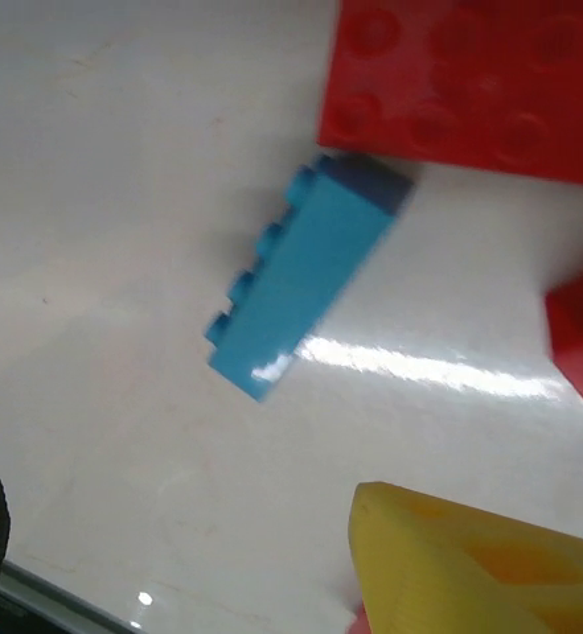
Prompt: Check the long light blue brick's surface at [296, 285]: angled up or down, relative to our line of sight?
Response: Down

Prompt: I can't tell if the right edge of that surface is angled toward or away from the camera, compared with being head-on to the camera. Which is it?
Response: Toward the camera

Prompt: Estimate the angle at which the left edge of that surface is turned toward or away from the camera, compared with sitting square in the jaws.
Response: 30° away from the camera

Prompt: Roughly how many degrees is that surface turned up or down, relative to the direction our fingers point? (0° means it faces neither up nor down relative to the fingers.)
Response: 1° down

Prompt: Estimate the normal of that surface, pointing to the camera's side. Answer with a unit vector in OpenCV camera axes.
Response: (-0.33, 0.40, -0.86)

